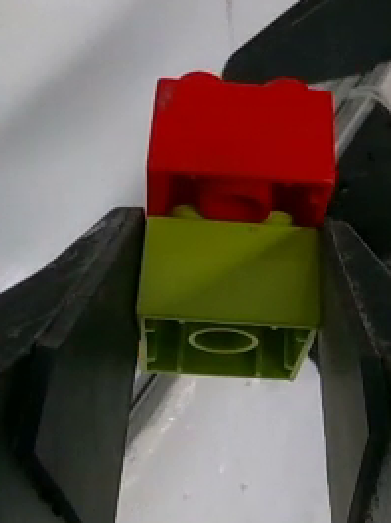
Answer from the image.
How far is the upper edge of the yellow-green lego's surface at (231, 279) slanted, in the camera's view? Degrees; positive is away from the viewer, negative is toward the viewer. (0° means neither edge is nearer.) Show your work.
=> Normal (right, down, forward): x=0.01, y=-0.16, z=-0.99
Result: 8
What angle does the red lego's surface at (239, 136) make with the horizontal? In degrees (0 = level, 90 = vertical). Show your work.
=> Normal (right, down, forward): x=0.02, y=-0.39, z=-0.92
Up: x=0.67, y=-0.07, z=-0.74
Result: 44°
